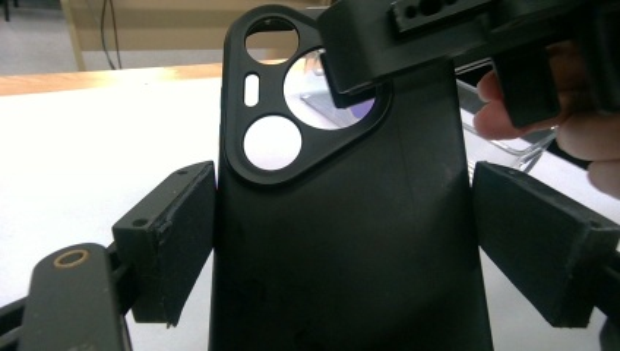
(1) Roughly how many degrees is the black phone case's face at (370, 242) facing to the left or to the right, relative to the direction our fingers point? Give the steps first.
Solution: Normal (right, down, forward): (0.01, -0.20, -0.98)
Fingers: (0.00, -0.32, 0.95)
Result: 0 degrees
